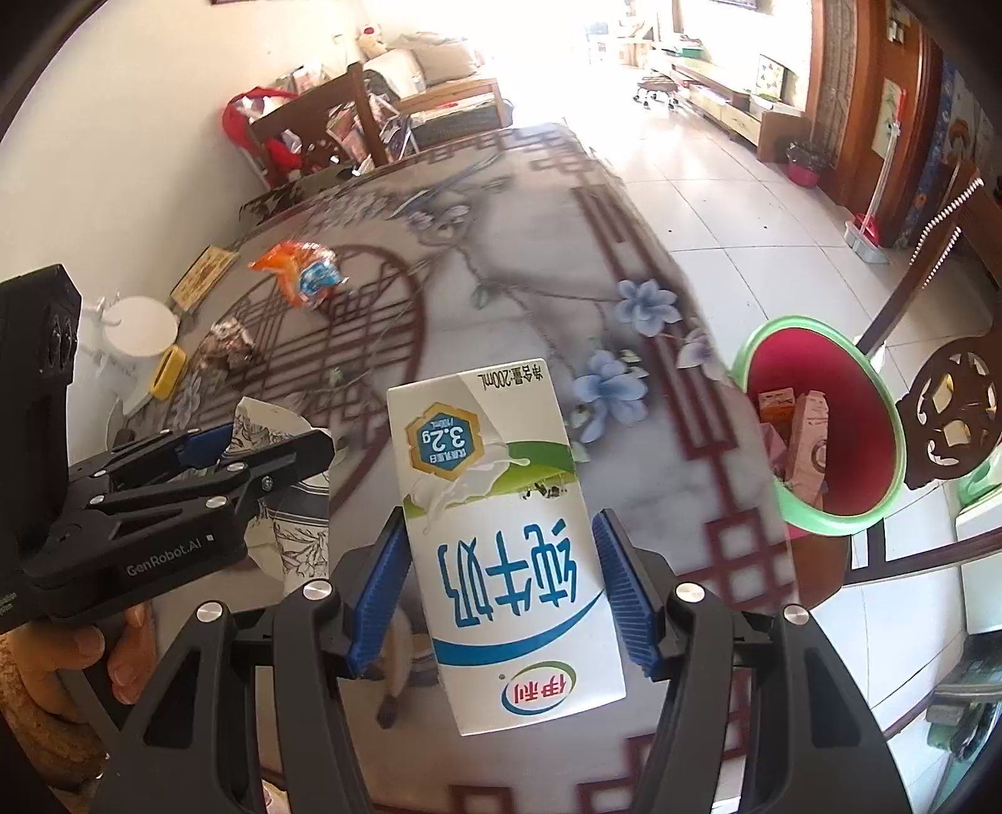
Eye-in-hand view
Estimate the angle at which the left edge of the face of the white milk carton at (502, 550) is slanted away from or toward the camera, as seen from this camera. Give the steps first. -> Normal (right, down, forward): x=-0.01, y=-0.30, z=-0.95
Result: Away from the camera by 1 degree.
